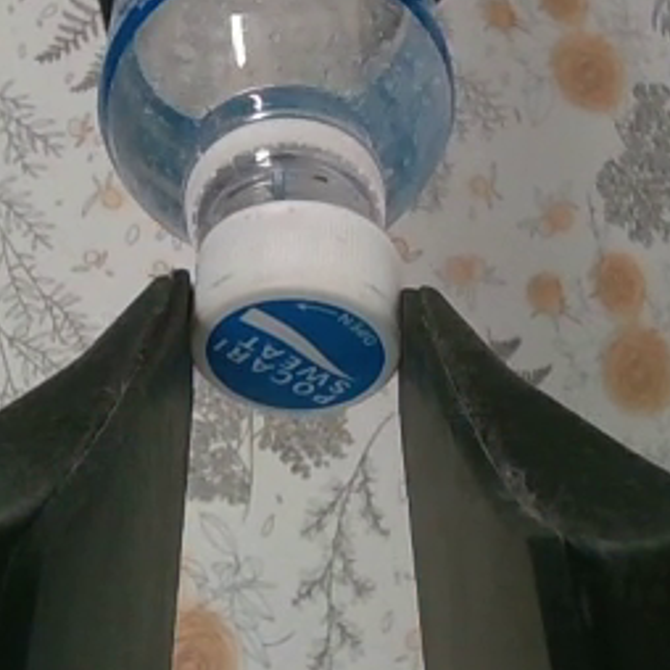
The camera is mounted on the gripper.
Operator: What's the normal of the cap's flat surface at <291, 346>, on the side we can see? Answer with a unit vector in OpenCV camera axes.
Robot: (0.04, 0.69, -0.73)
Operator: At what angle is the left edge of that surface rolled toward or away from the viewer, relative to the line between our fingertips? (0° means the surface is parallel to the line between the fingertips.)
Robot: toward by 1°
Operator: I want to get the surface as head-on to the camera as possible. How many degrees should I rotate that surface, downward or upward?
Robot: turn it up by 44°
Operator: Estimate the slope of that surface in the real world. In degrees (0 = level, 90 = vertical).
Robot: 52°
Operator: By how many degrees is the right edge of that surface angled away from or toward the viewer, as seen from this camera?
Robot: 0°
